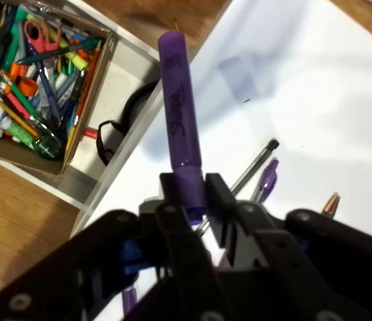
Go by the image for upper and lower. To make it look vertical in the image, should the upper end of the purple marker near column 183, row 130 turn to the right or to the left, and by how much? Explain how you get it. Ends: upper column 171, row 31; lower column 194, row 224
Result: turn it 7 deg right
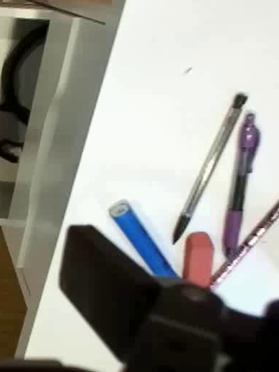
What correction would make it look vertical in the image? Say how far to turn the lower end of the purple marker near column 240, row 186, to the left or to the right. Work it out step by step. Ends: lower column 226, row 258; upper column 254, row 113
Result: turn it 11 deg right
